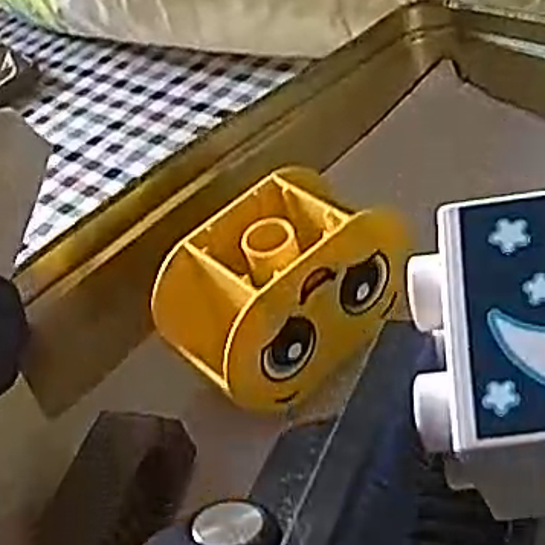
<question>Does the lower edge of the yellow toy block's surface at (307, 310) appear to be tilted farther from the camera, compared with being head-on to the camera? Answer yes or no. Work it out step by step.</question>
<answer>Normal (right, down, forward): (0.62, 0.38, -0.69)
Result: Yes</answer>
